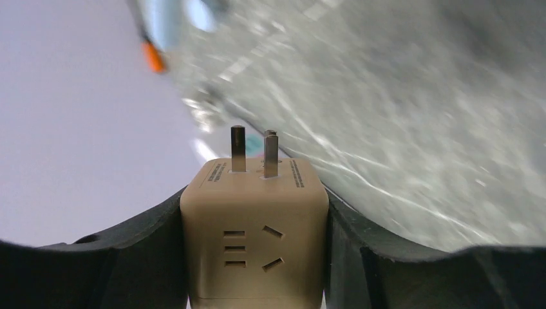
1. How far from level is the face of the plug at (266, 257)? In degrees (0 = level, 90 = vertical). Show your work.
Normal (right, down, forward): x=0.03, y=0.21, z=-0.98
Up: x=-0.77, y=0.48, z=-0.42
Result: 61 degrees
